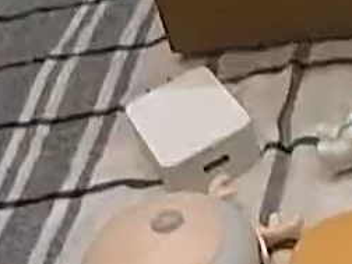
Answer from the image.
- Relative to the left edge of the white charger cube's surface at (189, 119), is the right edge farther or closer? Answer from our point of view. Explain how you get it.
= Normal (right, down, forward): x=-0.29, y=-0.73, z=-0.62
Result: closer
